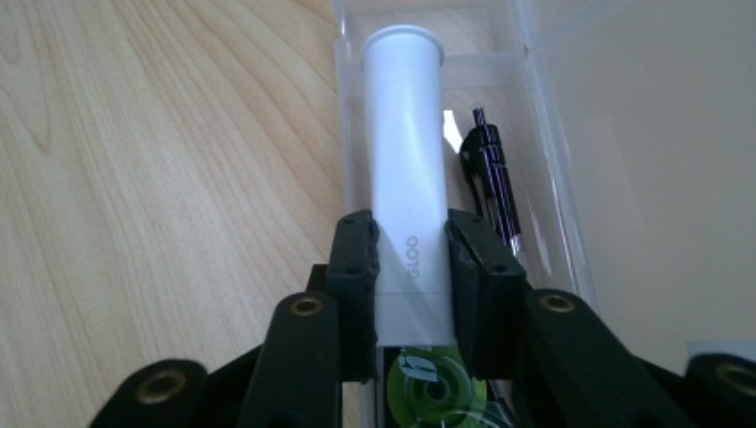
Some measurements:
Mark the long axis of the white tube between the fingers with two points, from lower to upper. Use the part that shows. (x=413, y=345) and (x=404, y=25)
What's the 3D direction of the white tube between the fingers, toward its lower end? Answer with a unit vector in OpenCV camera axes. [0.01, 0.97, -0.26]
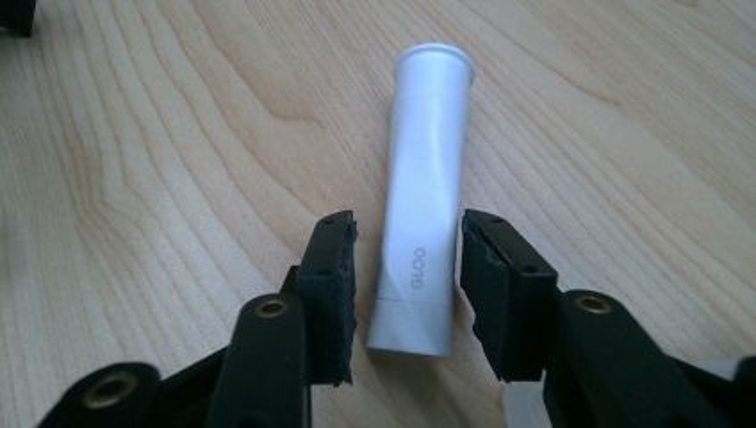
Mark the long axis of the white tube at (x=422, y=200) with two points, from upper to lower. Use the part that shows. (x=435, y=43) and (x=408, y=351)
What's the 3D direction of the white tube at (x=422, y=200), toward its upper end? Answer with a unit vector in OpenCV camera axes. [0.12, -0.94, 0.31]
